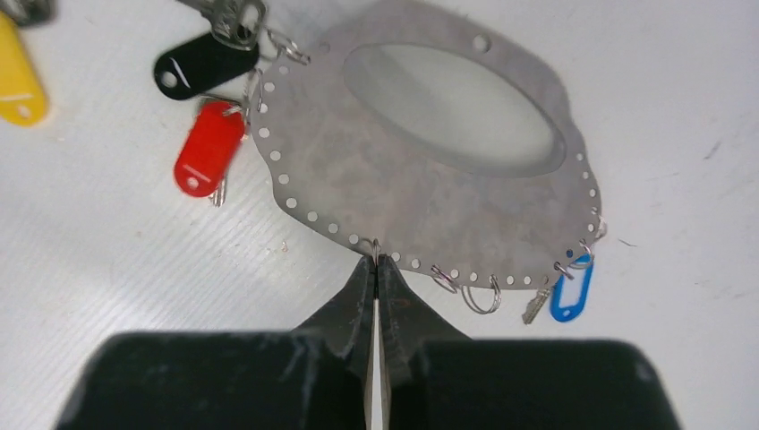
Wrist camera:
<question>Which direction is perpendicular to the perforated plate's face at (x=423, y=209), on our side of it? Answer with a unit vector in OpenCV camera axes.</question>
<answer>[0.23, 0.07, -0.97]</answer>
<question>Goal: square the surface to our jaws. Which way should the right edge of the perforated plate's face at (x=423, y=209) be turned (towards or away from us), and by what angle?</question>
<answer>Turn it towards us by 14 degrees.</answer>
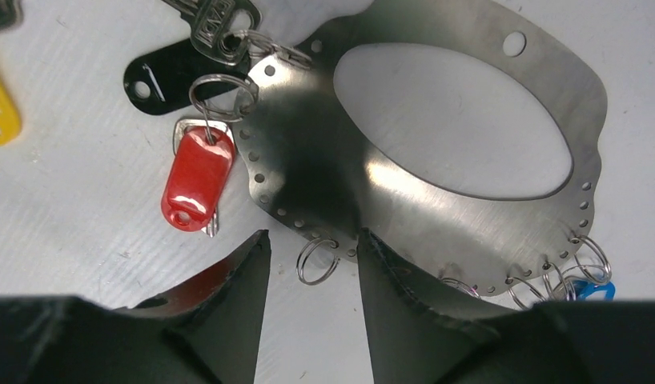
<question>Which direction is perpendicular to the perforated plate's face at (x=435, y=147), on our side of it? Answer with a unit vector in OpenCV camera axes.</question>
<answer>[0.07, 0.38, -0.92]</answer>
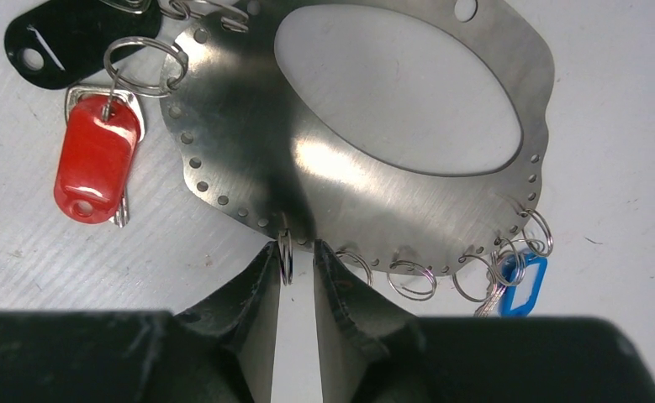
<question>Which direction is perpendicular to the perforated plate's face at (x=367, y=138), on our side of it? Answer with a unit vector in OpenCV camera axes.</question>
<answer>[0.24, 0.42, -0.87]</answer>
